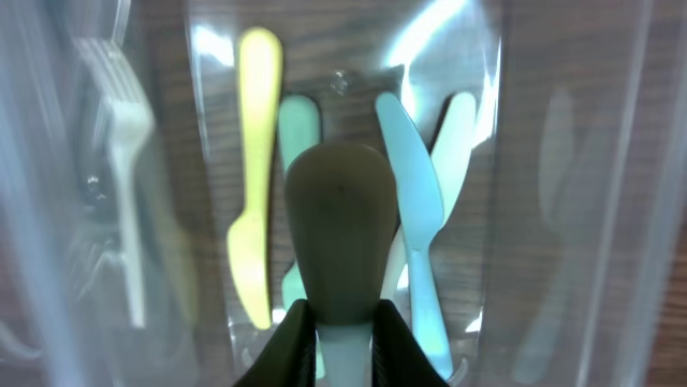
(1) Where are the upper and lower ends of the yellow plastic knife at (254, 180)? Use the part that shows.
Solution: (264, 28) and (246, 329)
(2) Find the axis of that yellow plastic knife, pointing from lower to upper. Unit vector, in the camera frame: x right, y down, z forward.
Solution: x=0.13, y=-0.95, z=-0.29
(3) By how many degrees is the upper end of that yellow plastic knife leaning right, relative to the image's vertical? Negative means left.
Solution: 3
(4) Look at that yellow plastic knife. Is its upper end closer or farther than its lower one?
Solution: closer
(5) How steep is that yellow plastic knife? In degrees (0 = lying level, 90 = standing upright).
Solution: 1°
